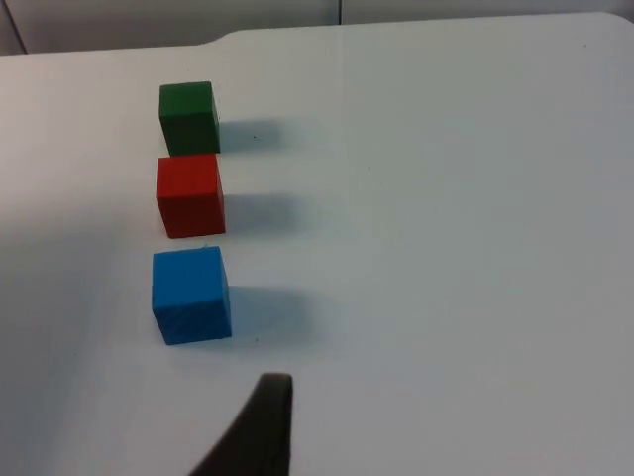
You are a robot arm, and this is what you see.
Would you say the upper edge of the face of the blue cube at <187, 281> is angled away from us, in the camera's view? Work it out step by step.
Normal (right, down, forward): [0.00, -0.65, -0.76]
Result: Yes

